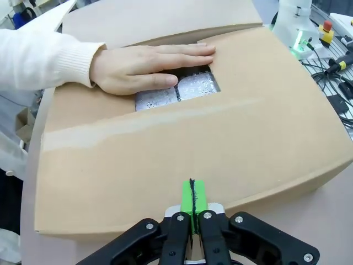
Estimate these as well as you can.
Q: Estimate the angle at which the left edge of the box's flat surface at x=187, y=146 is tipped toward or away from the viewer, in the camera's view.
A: away by 4 degrees
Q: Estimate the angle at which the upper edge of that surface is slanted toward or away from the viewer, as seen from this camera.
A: away by 29 degrees
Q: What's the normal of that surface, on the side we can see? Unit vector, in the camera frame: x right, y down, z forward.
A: (-0.11, -0.54, -0.83)
